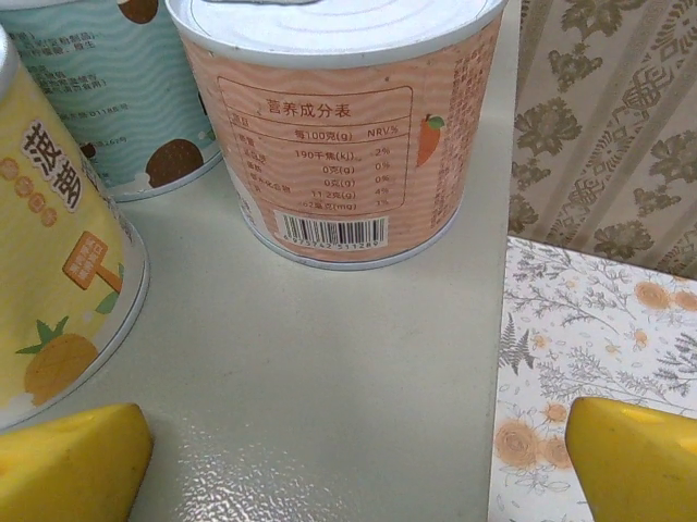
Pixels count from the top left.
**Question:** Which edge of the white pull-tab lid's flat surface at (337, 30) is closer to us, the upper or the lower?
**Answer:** the lower edge

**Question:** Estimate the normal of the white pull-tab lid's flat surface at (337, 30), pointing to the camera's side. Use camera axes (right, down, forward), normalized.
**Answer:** [-0.07, -0.62, -0.78]

